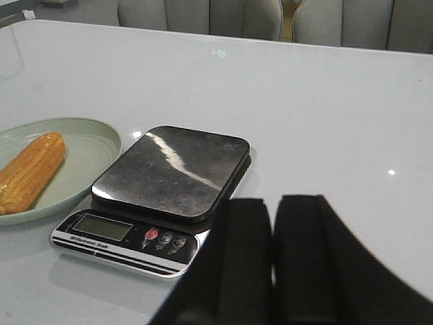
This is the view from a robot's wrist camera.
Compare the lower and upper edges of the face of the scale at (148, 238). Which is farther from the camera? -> Upper
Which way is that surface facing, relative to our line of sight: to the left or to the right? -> Left
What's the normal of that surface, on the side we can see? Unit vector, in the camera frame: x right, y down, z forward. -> x=-0.13, y=-0.73, z=-0.67
